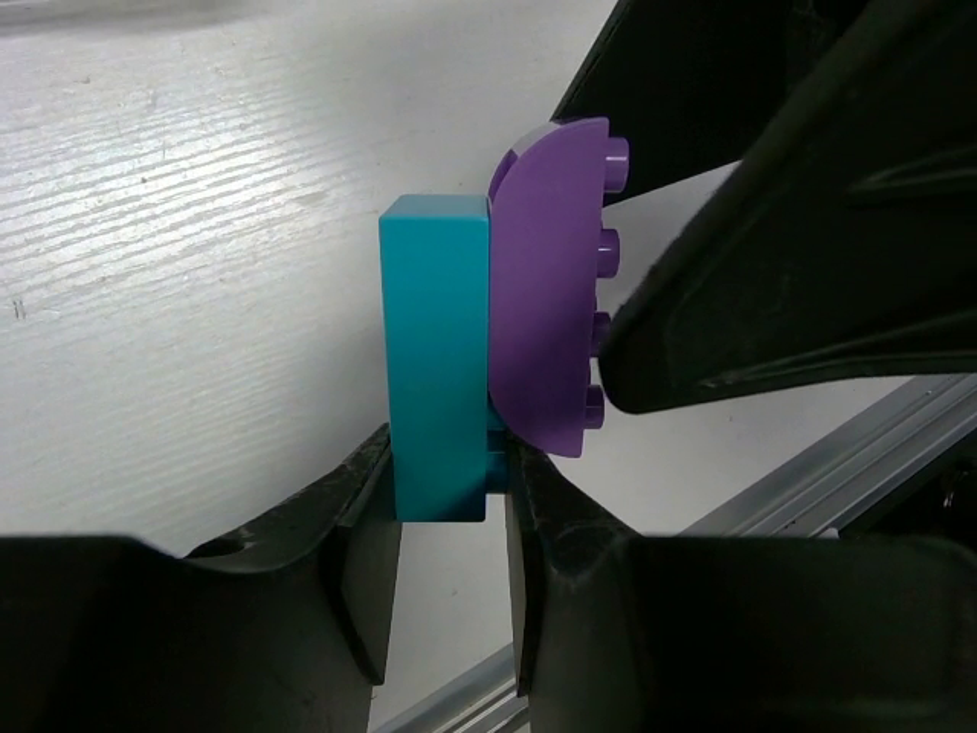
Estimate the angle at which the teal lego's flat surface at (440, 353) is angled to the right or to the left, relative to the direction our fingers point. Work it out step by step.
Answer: Normal (right, down, forward): x=0.02, y=0.39, z=-0.92
Fingers: x=0.00, y=-0.77, z=0.64
Result: 1° right
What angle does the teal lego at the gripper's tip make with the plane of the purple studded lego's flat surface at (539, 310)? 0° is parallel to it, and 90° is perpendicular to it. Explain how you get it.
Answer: Ends: upper (433, 196); lower (440, 521)
Axis, lower to upper (right, down, forward): x=0.01, y=-0.92, z=-0.39
Other normal: x=0.02, y=0.37, z=-0.93
Result: 2°
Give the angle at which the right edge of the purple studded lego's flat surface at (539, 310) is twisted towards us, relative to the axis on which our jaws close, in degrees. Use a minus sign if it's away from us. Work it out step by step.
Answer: Normal (right, down, forward): x=0.02, y=0.37, z=-0.93
Line between the fingertips: x=1.00, y=0.00, z=0.01
Result: -1
